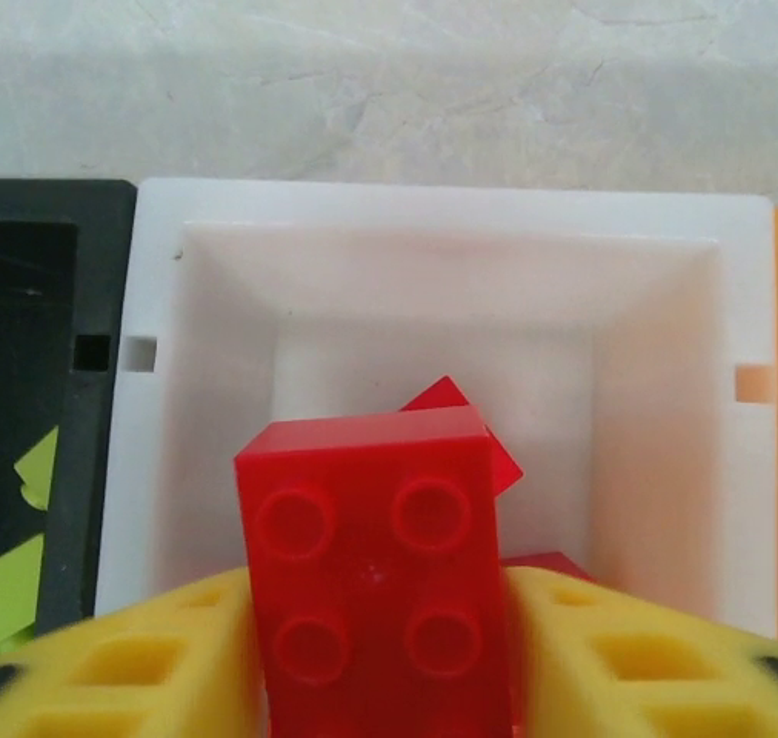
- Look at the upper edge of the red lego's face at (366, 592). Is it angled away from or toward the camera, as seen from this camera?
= Toward
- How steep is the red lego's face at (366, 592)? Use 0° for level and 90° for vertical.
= 14°
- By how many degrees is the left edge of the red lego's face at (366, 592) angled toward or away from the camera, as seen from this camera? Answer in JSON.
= {"direction": "away", "degrees": 2}
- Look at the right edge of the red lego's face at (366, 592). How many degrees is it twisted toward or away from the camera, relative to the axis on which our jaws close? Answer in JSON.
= {"direction": "toward", "degrees": 1}
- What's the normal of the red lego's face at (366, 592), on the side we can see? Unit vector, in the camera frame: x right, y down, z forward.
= x=0.00, y=0.11, z=-0.99
